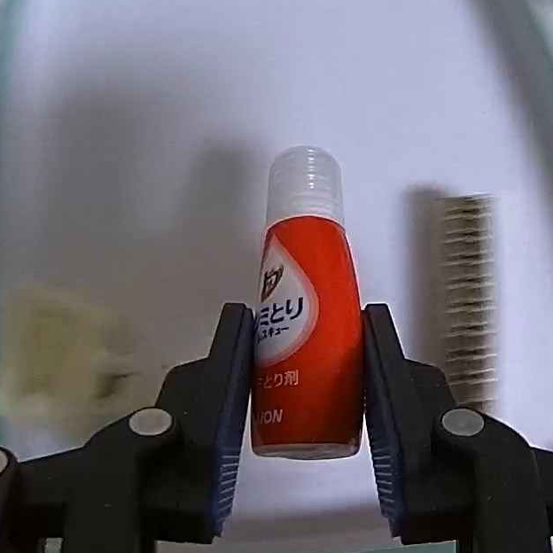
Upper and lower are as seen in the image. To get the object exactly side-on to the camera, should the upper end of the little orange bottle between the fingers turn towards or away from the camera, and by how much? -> turn it 28° towards the camera
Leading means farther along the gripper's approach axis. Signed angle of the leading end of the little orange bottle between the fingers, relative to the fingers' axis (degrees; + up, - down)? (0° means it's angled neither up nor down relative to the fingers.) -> 36
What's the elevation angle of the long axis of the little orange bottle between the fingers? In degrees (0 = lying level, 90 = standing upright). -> 18°
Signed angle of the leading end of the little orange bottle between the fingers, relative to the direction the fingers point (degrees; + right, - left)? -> -1
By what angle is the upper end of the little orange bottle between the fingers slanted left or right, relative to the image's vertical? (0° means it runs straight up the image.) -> 2° left
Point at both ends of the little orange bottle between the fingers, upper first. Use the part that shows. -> <302, 146> and <310, 461>
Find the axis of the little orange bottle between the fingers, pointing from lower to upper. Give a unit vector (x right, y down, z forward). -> x=0.01, y=-0.88, z=0.48
